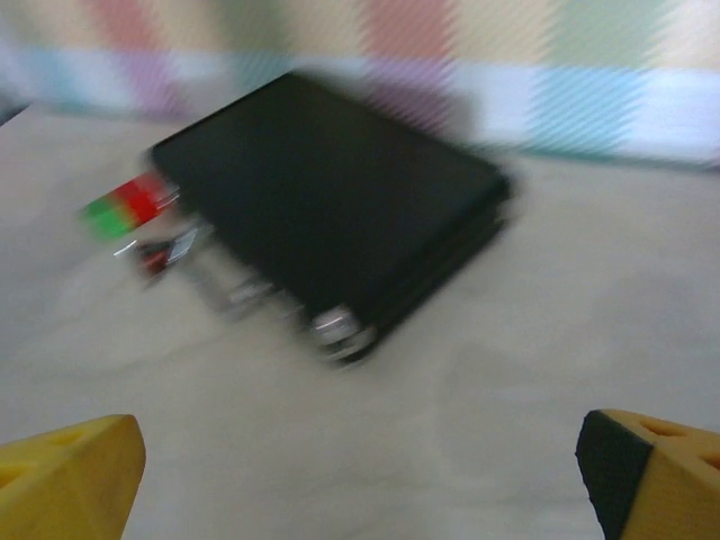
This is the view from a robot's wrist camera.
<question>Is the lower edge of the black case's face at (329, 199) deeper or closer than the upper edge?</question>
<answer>closer</answer>
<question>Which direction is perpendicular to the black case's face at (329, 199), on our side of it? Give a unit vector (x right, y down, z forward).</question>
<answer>x=-0.12, y=-0.63, z=-0.77</answer>
